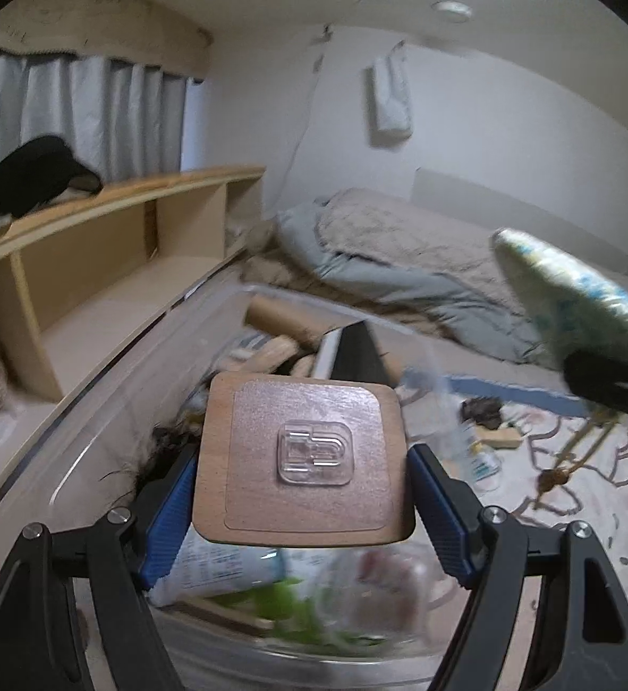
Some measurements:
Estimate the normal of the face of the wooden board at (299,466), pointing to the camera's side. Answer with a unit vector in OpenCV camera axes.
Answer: (0.15, -0.60, -0.79)
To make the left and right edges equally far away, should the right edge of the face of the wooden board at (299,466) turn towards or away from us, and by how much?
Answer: turn it 7° towards us
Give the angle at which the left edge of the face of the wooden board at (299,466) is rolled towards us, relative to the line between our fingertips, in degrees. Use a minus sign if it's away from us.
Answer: 6
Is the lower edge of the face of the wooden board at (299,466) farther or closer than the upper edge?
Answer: closer
